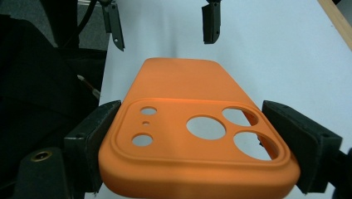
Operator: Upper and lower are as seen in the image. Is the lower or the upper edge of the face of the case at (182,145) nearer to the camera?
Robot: The lower edge.
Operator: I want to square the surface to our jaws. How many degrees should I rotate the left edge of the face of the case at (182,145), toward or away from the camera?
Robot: Turn it away from the camera by 3 degrees.
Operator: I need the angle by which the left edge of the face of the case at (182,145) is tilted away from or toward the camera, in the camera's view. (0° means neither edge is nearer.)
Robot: Toward the camera by 7 degrees.
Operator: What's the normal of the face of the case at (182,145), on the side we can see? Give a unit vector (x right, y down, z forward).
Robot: [0.06, -0.84, -0.54]
